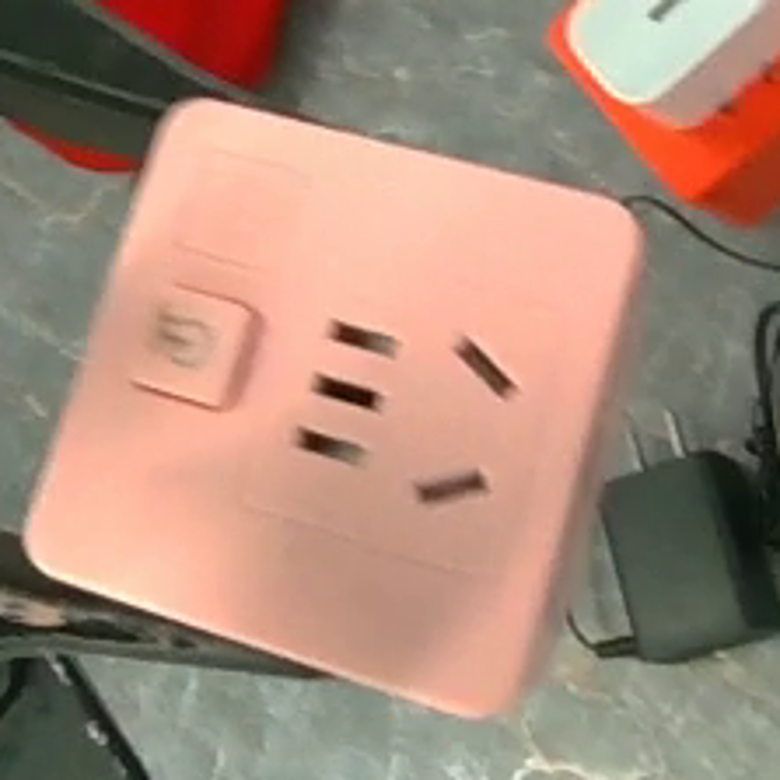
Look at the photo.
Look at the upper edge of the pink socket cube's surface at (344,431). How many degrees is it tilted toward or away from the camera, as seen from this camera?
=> 5 degrees away from the camera
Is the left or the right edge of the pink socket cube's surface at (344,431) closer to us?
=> The right edge
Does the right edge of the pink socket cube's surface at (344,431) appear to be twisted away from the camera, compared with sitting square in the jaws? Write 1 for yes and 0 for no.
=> 0
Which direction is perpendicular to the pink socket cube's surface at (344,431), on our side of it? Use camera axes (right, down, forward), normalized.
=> (-0.16, -0.12, -0.98)
